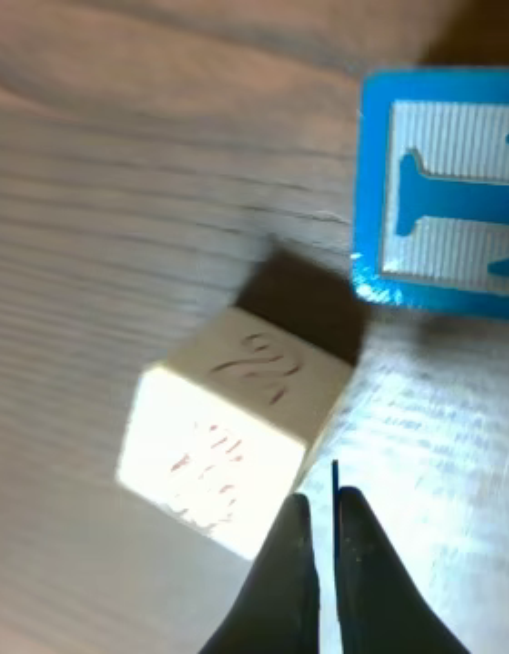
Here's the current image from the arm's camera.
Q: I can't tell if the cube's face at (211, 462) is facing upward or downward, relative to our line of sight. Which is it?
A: Downward
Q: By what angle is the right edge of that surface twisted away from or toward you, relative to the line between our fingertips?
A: 18° toward me
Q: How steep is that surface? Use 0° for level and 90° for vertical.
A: 10°
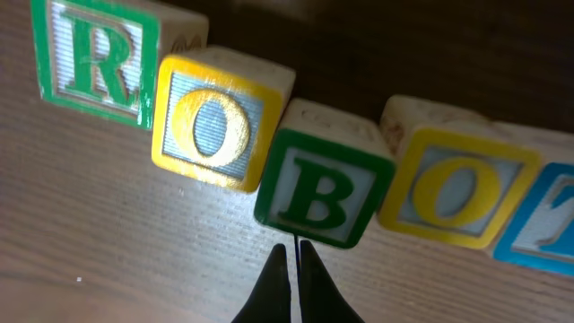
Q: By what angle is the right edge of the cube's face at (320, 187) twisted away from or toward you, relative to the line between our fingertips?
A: 6° toward me
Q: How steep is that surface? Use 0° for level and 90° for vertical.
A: 2°
